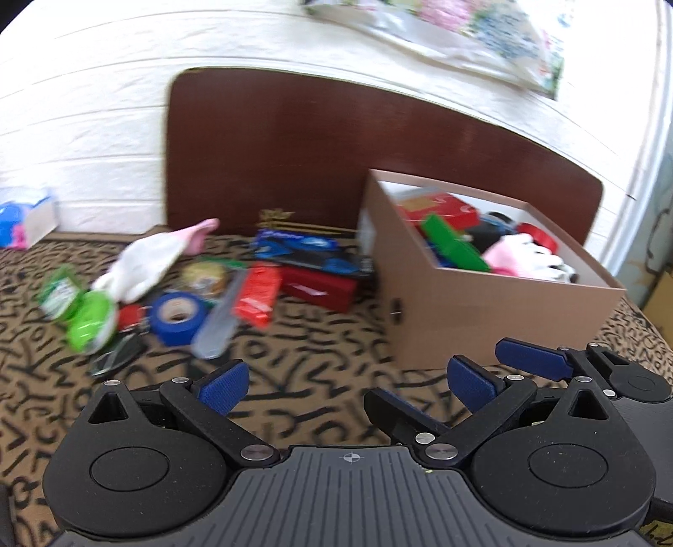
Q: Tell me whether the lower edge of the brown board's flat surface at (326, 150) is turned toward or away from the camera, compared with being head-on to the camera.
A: away from the camera
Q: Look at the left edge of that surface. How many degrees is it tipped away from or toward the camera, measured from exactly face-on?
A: toward the camera by 5 degrees
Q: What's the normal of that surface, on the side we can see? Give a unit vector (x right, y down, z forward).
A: [0.12, 0.51, -0.85]
